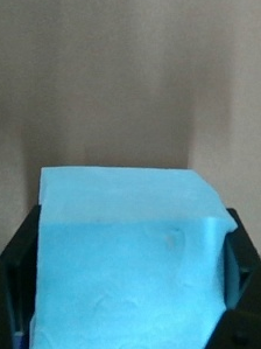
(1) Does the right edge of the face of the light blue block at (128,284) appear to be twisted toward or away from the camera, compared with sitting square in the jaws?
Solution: Away
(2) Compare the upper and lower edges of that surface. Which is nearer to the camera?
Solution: Upper
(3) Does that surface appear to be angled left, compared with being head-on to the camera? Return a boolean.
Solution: False
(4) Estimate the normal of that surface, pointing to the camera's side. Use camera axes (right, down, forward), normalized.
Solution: (0.18, 0.18, -0.97)
